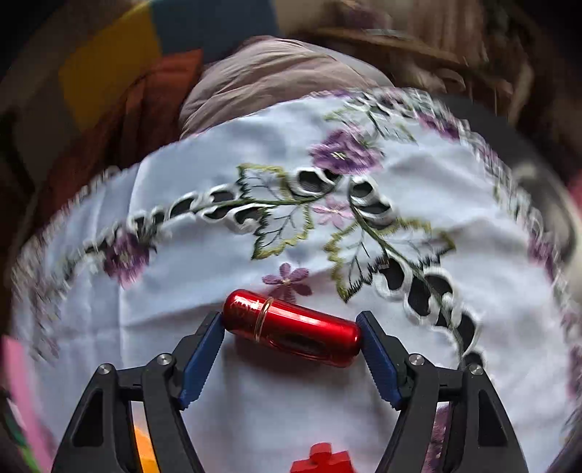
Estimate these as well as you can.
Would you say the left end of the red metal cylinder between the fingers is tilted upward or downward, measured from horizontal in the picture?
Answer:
upward
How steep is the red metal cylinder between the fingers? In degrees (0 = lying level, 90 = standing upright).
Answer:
4 degrees
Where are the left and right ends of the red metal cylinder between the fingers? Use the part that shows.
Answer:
x=223, y=306 and x=359, y=348
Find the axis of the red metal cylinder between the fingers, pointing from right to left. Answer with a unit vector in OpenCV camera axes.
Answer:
[-0.95, -0.25, 0.18]
